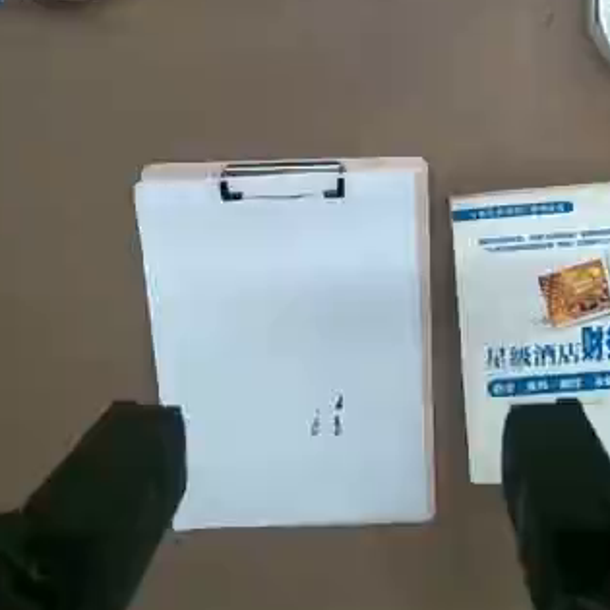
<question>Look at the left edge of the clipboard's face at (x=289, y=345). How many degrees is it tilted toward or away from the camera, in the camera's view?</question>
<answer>Away by 8°.</answer>
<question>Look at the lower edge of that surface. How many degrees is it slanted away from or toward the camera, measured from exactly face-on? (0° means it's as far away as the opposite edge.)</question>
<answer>Away by 23°.</answer>
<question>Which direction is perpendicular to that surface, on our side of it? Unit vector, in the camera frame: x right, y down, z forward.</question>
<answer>(-0.11, 0.34, -0.93)</answer>
